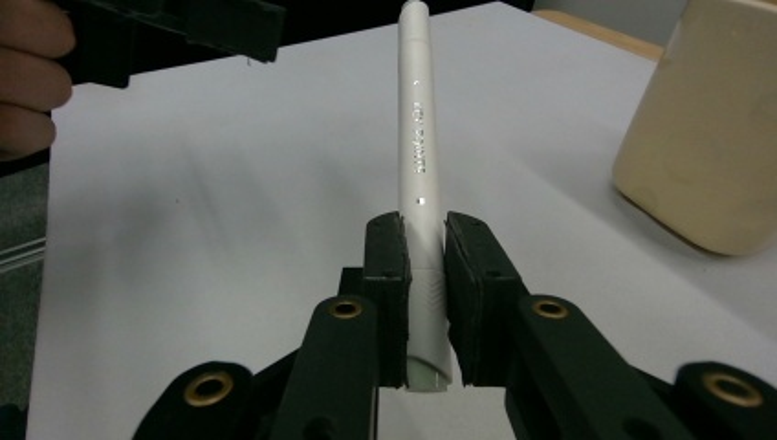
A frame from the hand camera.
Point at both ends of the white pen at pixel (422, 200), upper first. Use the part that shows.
(410, 0) and (433, 391)
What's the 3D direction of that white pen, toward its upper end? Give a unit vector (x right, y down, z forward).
x=-0.01, y=-0.89, z=0.46
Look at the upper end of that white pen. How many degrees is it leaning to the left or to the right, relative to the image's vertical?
to the left by 3°
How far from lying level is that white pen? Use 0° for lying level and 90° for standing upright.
19°
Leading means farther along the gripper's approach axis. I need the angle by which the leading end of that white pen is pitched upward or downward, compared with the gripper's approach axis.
upward by 45°
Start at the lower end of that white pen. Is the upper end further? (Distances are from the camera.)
yes
